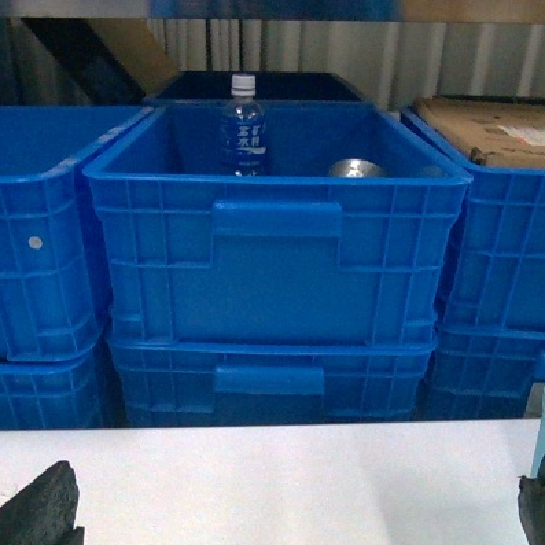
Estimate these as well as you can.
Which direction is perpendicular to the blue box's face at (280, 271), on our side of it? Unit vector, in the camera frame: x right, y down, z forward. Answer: [0.02, 0.45, -0.89]
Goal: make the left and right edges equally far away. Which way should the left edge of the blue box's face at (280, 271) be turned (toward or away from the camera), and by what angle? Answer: turn it 2° away from the camera
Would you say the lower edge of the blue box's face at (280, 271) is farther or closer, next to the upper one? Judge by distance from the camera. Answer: farther
